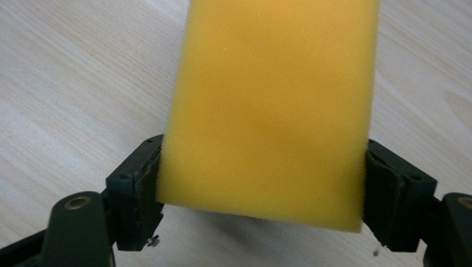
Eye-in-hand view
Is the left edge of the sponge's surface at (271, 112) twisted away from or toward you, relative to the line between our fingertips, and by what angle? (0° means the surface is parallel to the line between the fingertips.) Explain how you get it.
Normal (right, down, forward): x=-0.02, y=-0.07, z=-1.00
Line between the fingertips: x=1.00, y=0.01, z=0.01
Result: away from me by 2 degrees
